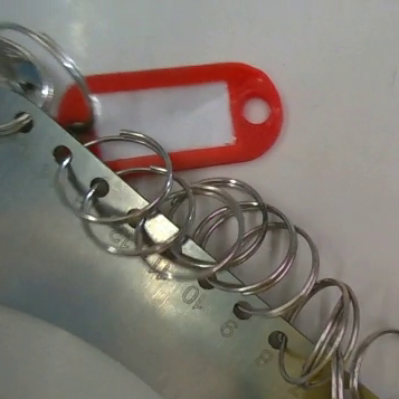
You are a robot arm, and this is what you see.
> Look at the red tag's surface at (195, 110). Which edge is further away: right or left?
The left edge
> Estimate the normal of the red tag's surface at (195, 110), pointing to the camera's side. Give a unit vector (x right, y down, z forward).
(-0.25, -0.03, -0.97)
